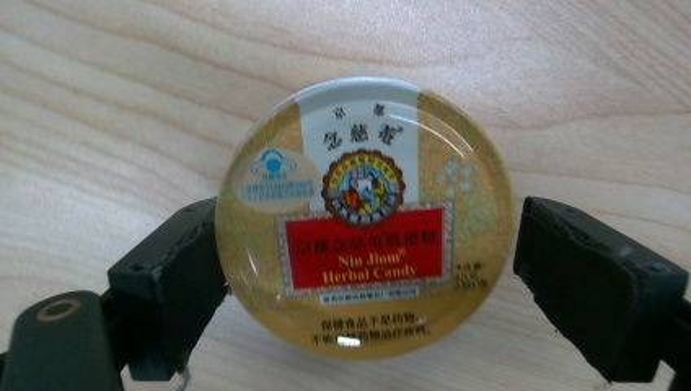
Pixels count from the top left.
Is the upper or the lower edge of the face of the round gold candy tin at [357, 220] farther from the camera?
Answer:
lower
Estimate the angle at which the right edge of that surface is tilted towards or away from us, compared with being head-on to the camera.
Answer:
5° away
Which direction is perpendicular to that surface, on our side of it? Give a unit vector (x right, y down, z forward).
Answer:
x=0.05, y=0.30, z=-0.95
